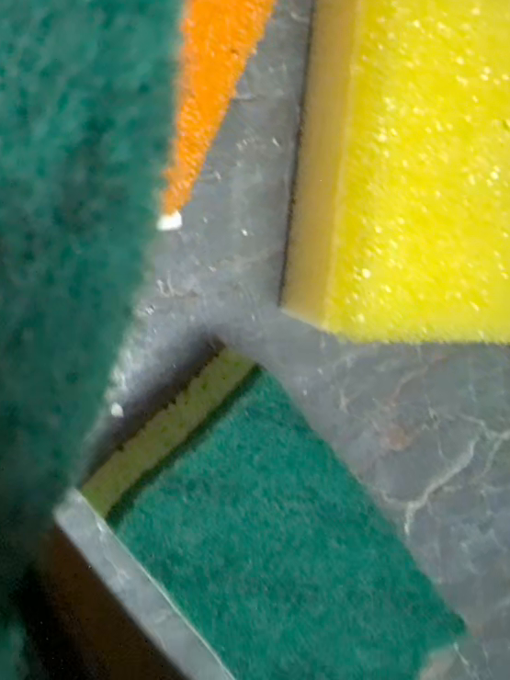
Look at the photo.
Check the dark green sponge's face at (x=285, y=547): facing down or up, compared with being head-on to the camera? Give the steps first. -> Normal (right, down, forward): [0.65, 0.31, -0.70]
Result: down
